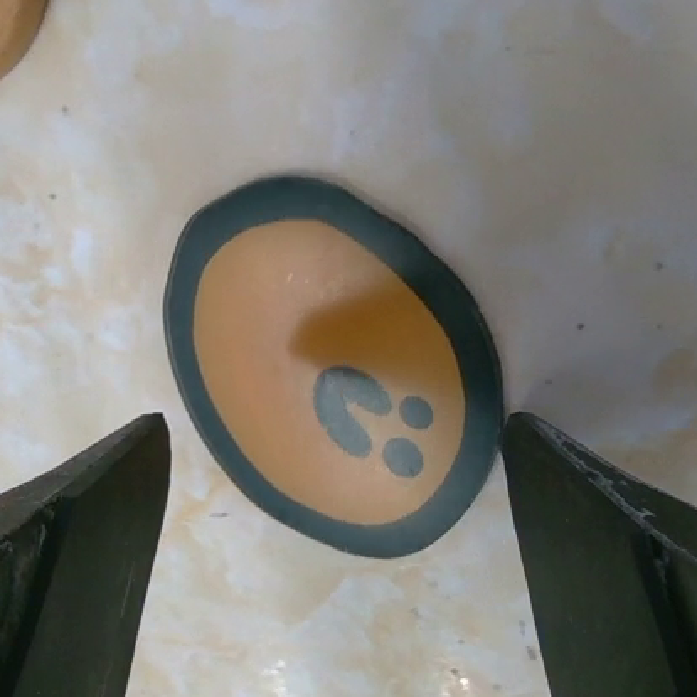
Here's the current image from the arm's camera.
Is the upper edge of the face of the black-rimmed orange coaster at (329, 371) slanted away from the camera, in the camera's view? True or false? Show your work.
Normal (right, down, forward): (-0.44, 0.33, -0.84)
Result: false
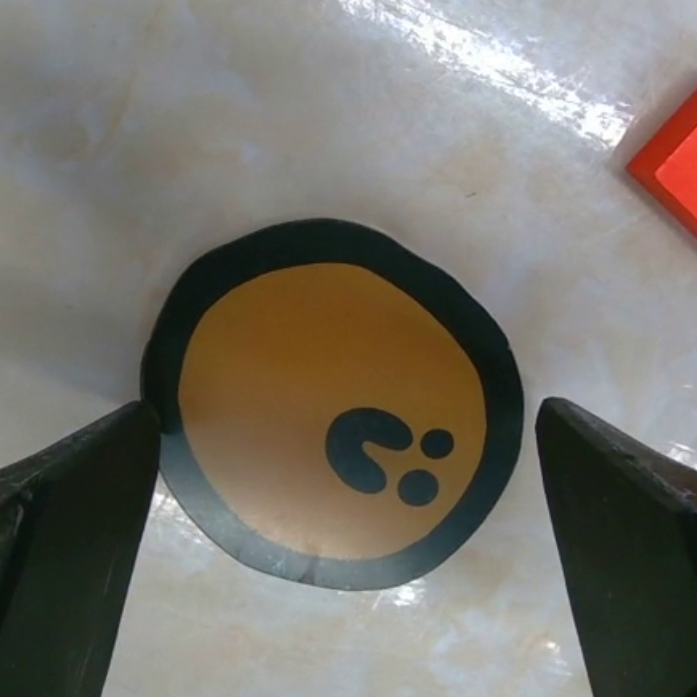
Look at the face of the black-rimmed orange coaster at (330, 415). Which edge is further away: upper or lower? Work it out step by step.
Normal (right, down, forward): (0.03, 0.36, -0.93)
Result: lower
